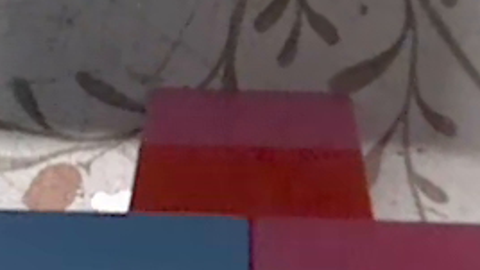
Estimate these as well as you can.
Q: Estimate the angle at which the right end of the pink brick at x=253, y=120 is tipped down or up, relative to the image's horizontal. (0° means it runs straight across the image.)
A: Down by 2°
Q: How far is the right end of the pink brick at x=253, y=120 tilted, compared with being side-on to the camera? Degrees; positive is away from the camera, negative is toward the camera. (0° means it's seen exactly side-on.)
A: -1
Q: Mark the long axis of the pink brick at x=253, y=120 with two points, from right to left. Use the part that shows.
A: x=361, y=123 and x=146, y=117
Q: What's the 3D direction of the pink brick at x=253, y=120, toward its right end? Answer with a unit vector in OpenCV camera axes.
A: [1.00, 0.03, -0.02]
